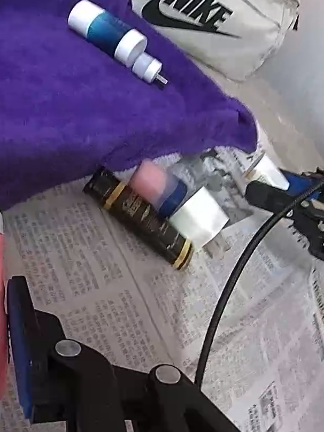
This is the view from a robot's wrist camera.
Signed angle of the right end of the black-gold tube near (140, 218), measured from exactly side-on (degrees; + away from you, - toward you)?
8
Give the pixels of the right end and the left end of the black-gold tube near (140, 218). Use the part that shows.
(187, 263) and (92, 176)
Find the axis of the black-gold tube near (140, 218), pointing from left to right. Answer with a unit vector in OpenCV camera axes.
[0.73, 0.65, 0.18]
